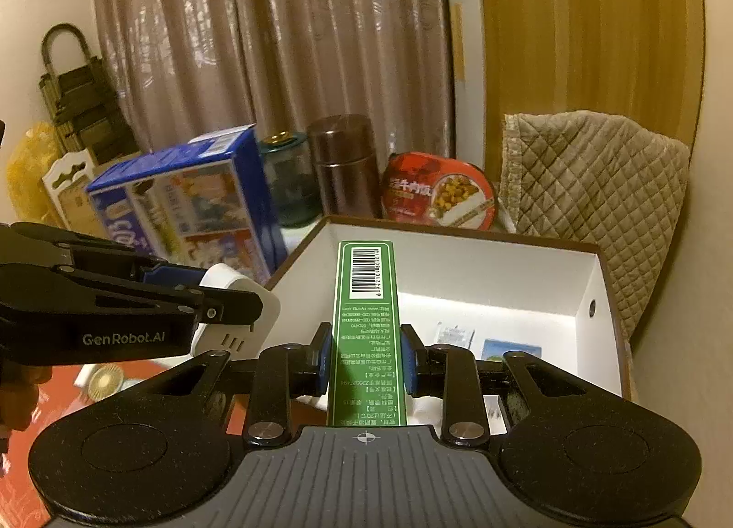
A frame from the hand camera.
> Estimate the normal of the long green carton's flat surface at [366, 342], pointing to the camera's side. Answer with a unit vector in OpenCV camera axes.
x=-0.03, y=-0.71, z=-0.71
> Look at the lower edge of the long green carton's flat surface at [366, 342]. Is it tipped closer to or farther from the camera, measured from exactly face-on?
Closer to the camera
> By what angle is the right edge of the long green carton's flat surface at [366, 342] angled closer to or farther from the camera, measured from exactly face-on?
2° closer to the camera
